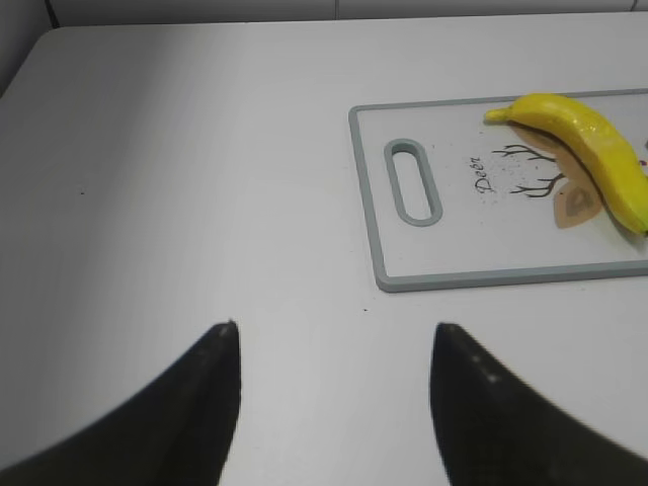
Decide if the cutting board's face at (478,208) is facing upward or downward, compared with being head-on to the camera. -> Up.
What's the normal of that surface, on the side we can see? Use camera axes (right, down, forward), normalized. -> x=-0.02, y=-0.60, z=-0.80
